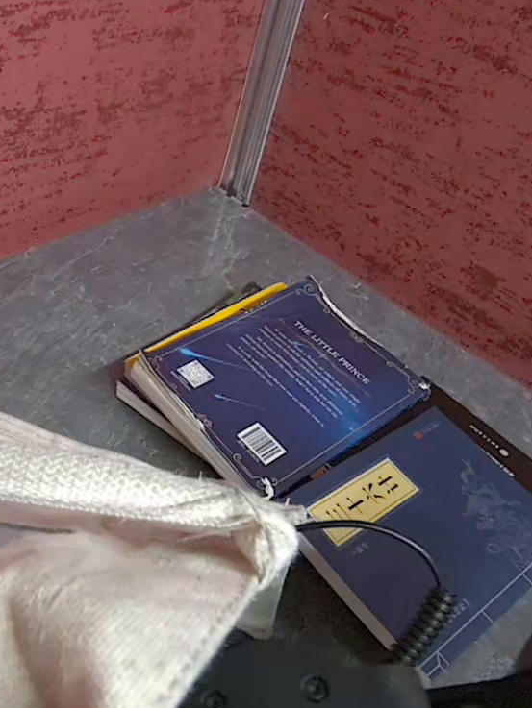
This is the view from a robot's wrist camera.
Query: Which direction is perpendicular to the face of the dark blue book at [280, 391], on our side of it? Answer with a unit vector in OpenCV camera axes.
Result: (0.31, -0.71, -0.63)
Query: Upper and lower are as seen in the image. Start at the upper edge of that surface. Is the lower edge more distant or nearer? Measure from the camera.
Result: Nearer.
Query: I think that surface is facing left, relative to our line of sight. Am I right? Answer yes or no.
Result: No.
